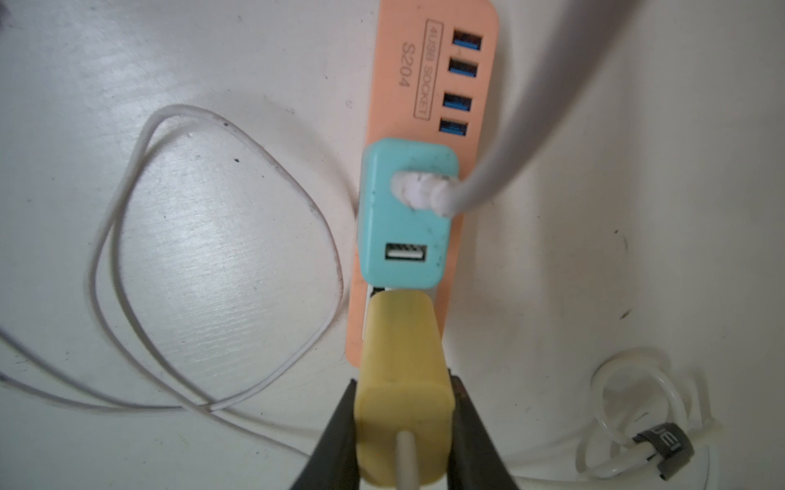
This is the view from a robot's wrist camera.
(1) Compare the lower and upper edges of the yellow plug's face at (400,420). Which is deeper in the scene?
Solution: The lower edge.
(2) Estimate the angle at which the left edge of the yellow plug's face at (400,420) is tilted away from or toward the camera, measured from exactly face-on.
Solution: Toward the camera by 5°.
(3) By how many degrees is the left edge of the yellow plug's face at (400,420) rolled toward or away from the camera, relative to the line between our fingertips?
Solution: Toward the camera by 4°.
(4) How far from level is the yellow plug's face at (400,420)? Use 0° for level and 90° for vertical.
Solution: 9°.
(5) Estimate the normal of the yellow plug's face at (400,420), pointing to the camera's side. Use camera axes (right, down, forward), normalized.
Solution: x=0.03, y=0.19, z=-0.98
